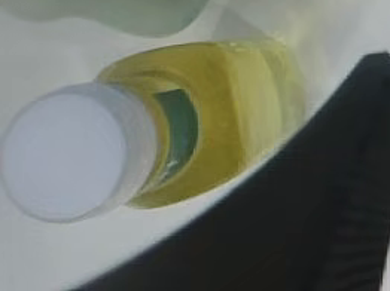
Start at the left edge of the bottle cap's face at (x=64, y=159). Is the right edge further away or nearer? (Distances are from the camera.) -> nearer
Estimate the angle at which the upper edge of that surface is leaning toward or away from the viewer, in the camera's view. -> toward the viewer by 8°
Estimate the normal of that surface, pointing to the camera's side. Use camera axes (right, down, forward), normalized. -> (-0.30, 0.12, -0.95)
